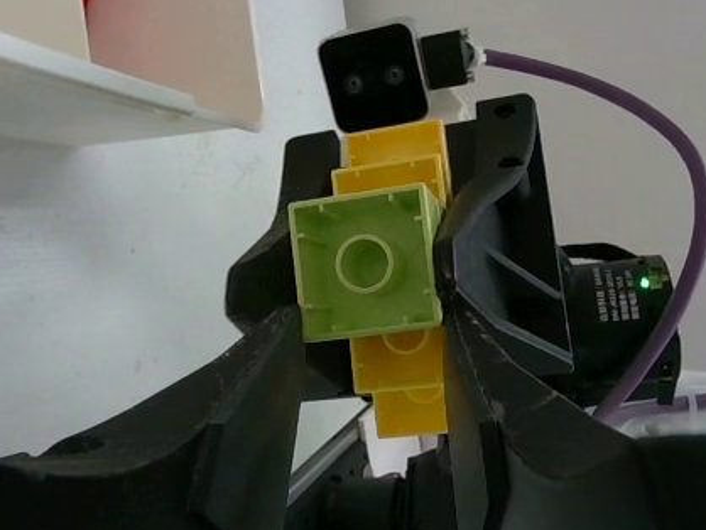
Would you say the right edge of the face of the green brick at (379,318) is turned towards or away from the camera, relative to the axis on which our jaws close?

towards

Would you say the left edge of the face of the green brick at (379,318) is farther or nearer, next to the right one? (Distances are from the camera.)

farther

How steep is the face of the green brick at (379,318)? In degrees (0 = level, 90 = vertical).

84°

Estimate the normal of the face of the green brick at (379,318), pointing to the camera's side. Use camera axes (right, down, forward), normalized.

(-0.24, -0.06, -0.97)

